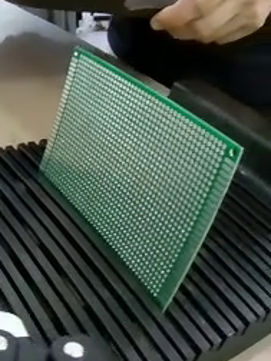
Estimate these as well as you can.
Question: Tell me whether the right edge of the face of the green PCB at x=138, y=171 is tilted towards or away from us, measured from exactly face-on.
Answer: Towards.

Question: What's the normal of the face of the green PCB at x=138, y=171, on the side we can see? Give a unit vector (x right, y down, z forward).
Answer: [-0.70, -0.01, -0.71]

